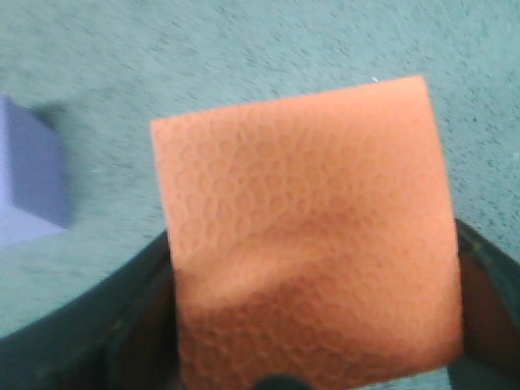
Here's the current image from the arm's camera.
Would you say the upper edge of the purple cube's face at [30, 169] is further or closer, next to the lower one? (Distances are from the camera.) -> Further.
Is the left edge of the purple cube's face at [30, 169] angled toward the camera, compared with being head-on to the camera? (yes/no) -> Yes.
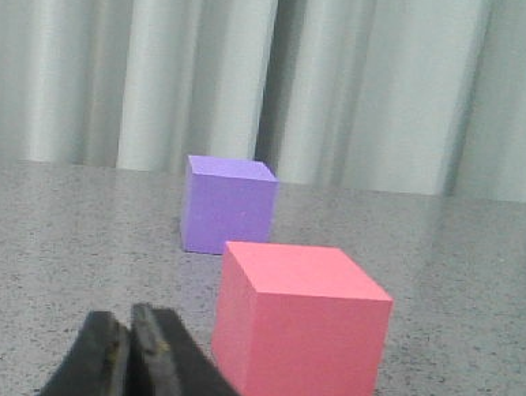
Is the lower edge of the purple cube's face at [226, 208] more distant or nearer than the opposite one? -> More distant.
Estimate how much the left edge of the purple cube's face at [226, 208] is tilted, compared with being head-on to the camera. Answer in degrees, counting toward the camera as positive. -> 8
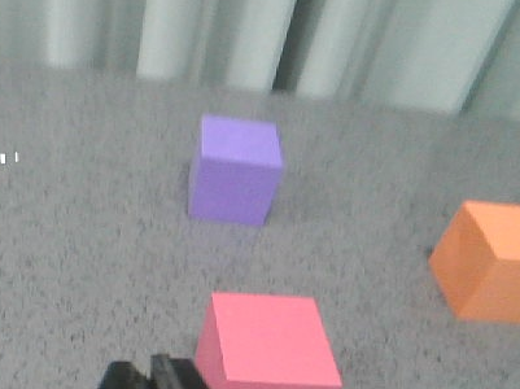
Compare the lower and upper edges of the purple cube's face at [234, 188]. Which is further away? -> Lower.
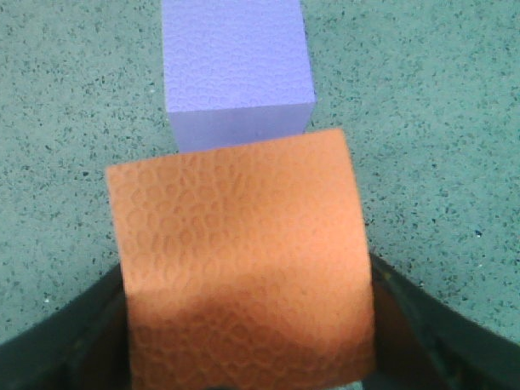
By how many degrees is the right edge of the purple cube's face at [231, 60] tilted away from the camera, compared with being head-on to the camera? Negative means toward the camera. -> 0
